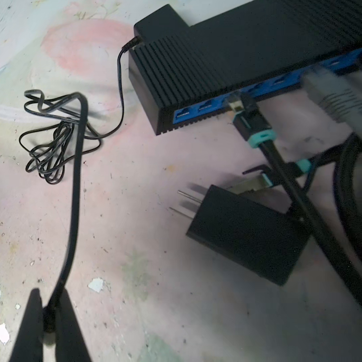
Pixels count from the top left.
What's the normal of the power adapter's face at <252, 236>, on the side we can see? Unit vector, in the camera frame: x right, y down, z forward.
[-0.01, -0.24, -0.97]
